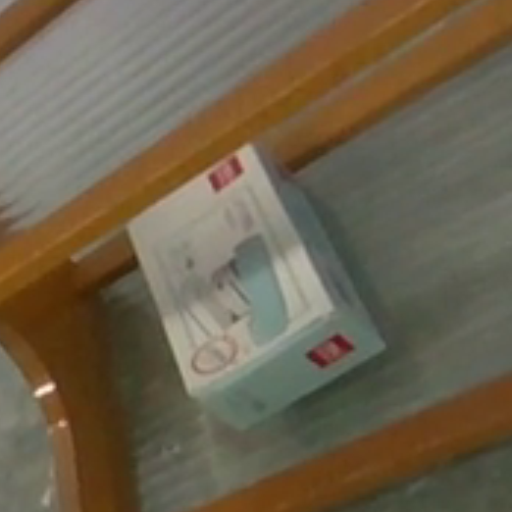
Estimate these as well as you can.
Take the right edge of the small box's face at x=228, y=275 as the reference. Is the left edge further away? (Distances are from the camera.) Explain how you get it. Normal (right, down, forward): (-0.52, -0.51, -0.68)
Result: yes
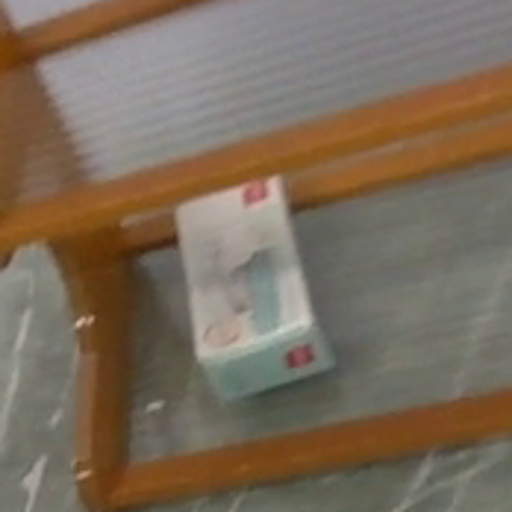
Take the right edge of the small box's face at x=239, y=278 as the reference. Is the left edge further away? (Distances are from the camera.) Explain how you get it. Normal (right, down, forward): (-0.29, -0.66, -0.69)
Result: yes
